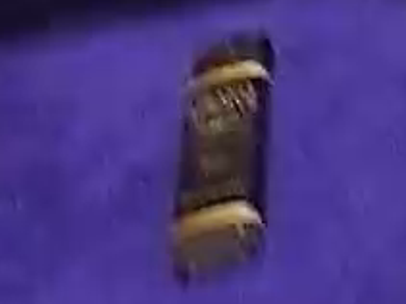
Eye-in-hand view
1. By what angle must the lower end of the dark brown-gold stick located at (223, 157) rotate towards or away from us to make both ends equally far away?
turn it away from us by 48°
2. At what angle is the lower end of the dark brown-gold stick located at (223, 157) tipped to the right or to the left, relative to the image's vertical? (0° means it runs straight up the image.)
to the left by 3°
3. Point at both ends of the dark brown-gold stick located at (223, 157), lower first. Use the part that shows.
(218, 280) and (232, 34)
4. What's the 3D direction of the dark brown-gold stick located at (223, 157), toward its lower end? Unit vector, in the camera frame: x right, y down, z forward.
x=-0.04, y=0.67, z=-0.74
